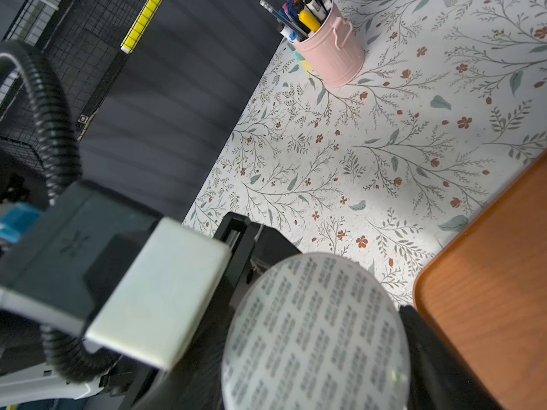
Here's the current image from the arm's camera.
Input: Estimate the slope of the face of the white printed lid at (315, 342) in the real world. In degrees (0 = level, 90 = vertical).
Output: 40 degrees.
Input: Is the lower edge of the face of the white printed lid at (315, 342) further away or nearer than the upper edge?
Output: Nearer.
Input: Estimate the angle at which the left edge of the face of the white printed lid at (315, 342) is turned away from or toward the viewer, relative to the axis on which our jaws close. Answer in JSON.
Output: {"direction": "toward", "degrees": 3}
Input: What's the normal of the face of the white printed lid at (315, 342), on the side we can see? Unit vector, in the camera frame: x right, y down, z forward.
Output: x=-0.09, y=-0.55, z=-0.83
